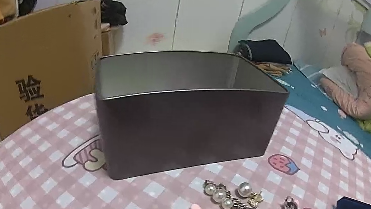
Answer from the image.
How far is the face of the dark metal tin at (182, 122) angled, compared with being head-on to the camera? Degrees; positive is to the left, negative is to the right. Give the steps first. Normal (right, down, forward): (0.31, 0.49, -0.82)
Result: -21
